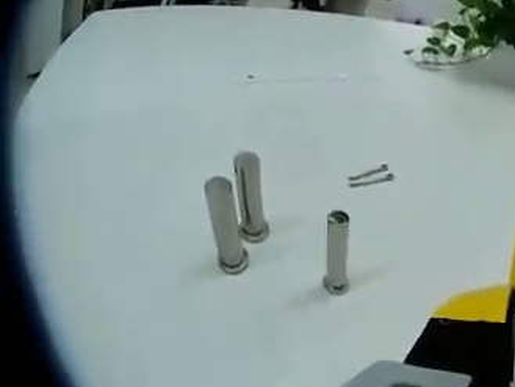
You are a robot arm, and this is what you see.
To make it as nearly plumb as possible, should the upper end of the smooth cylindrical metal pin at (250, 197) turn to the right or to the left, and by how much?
Turn it 1° to the right.
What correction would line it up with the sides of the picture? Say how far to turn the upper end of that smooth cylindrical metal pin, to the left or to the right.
Turn it 6° to the right.
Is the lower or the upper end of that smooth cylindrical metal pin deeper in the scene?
The lower end.
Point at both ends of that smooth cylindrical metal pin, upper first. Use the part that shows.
(247, 152) and (256, 242)
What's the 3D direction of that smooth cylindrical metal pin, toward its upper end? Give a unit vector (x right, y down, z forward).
(-0.06, -0.80, -0.60)
